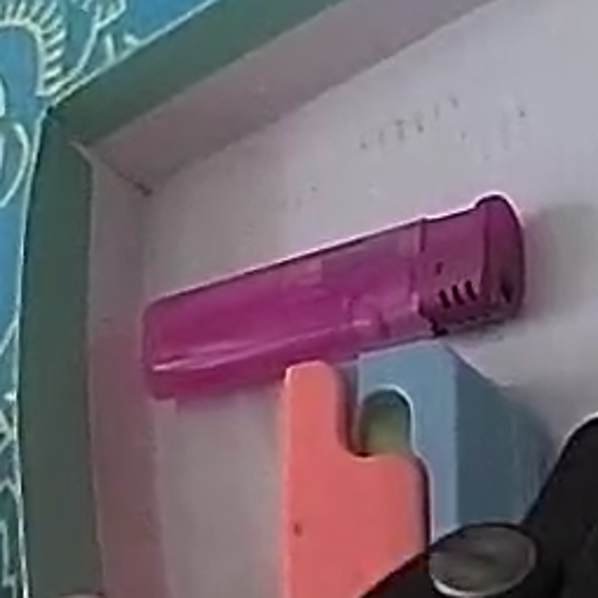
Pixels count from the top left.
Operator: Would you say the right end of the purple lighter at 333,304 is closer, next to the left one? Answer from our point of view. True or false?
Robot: True
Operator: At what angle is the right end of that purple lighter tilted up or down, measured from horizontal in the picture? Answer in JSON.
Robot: {"direction": "up", "degrees": 16}
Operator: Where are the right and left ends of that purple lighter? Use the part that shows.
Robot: 528,246 and 139,359
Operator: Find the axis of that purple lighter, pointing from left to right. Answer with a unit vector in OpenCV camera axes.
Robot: [0.76, -0.24, -0.60]
